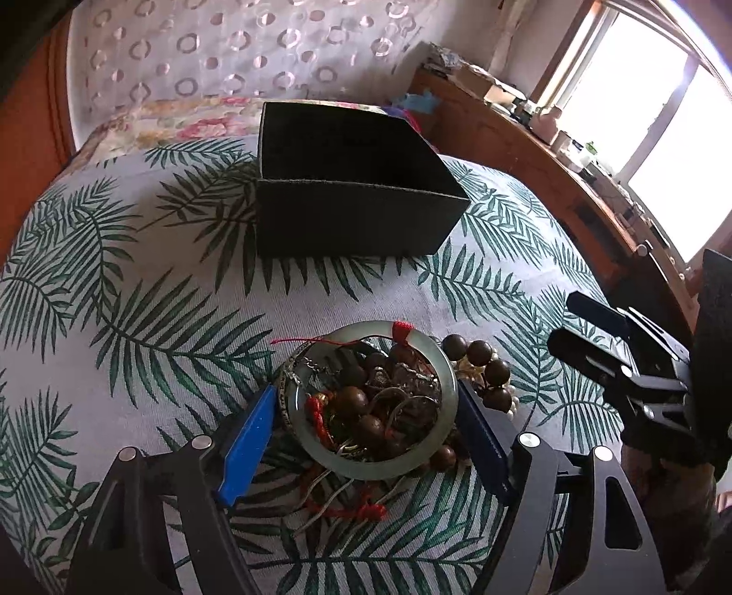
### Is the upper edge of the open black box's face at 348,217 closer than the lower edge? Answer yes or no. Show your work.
Normal (right, down, forward): x=0.24, y=0.84, z=-0.48
Result: Yes.

